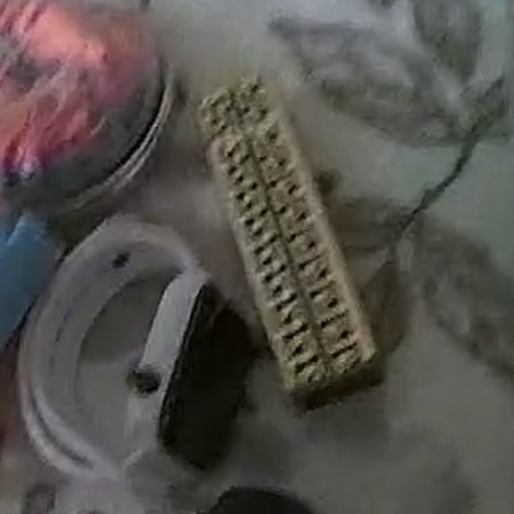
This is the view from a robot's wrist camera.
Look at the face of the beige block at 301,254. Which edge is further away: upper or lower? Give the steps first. Normal (right, down, forward): x=-0.20, y=-0.40, z=-0.89
Result: the upper edge
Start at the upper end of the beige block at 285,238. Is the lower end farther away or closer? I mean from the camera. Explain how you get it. Ends: lower 340,397; upper 228,80
Axis, upper to lower (right, down, forward): x=0.28, y=0.85, z=-0.44
Result: closer
